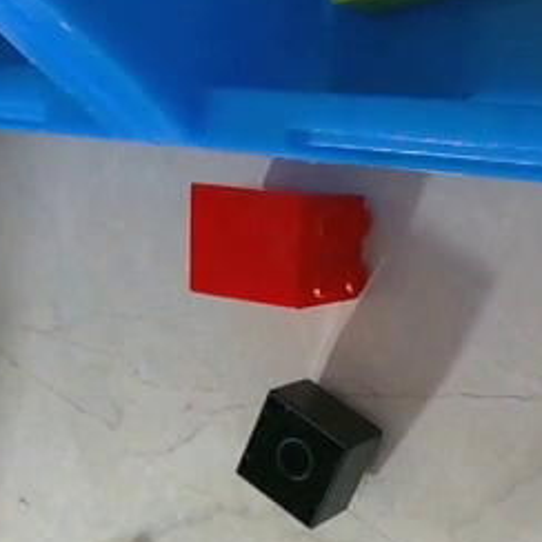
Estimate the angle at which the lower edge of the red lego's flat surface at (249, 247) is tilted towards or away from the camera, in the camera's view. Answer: Away by 4°
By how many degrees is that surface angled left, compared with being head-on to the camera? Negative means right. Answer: 39
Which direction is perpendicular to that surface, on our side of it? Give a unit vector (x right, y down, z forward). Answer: (-0.61, 0.07, -0.79)
